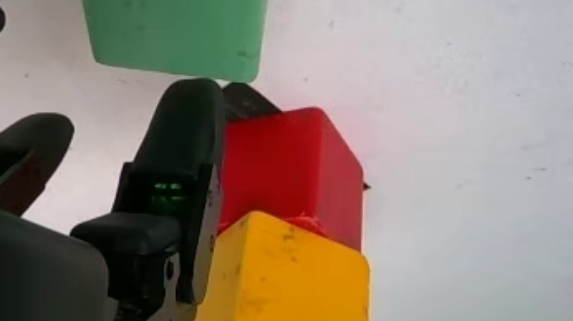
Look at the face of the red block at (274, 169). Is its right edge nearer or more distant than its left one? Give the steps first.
Normal (right, down, forward): [-0.34, -0.52, -0.78]
Result: Nearer
